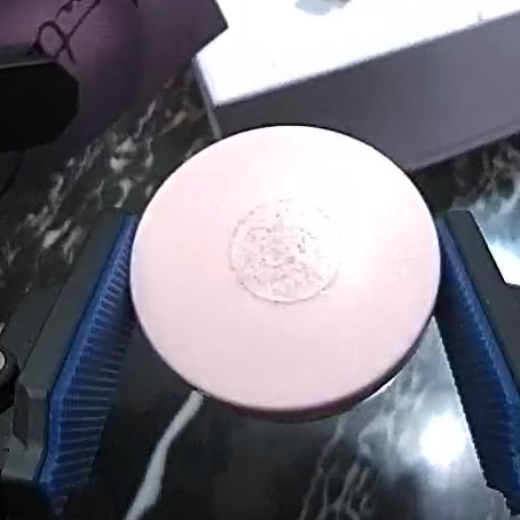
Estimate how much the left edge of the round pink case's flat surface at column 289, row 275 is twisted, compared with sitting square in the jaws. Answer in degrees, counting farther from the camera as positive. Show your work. Normal (right, down, forward): (-0.12, -0.35, -0.93)
Line between the fingertips: (1.00, 0.01, -0.03)
Result: 5
